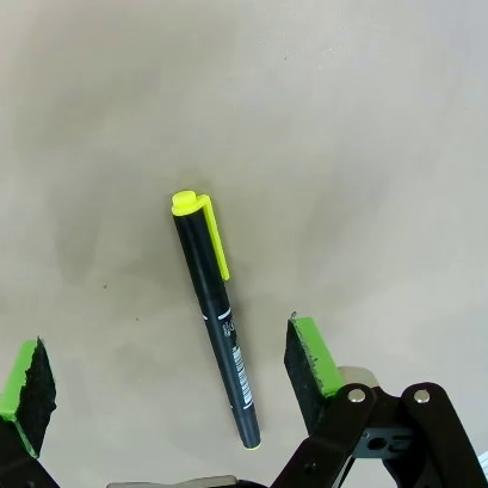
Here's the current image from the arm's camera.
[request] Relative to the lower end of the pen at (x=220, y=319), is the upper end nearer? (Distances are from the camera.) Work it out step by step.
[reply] Ends: upper (x=185, y=190); lower (x=252, y=448)
Axis, lower to upper (right, down, forward): x=-0.20, y=-0.87, z=-0.44
Result: yep
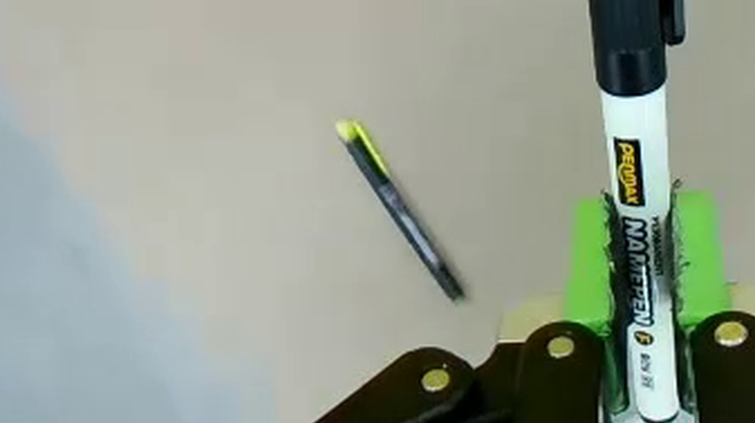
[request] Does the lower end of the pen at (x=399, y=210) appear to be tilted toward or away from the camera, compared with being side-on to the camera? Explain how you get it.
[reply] Ends: lower (x=460, y=300); upper (x=341, y=119)
Axis, upper to lower (right, down, forward): x=0.53, y=0.82, z=0.23
Result: away
